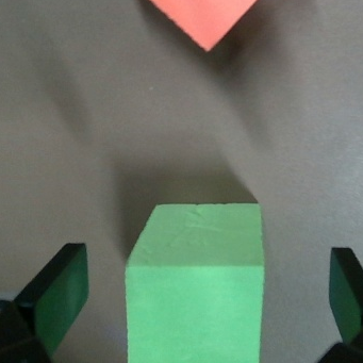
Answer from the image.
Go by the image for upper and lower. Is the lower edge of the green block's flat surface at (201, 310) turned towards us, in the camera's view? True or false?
false

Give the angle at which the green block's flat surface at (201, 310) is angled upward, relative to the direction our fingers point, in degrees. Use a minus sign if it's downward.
-6

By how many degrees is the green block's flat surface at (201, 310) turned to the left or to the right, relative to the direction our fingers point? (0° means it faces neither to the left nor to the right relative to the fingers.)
2° to the left

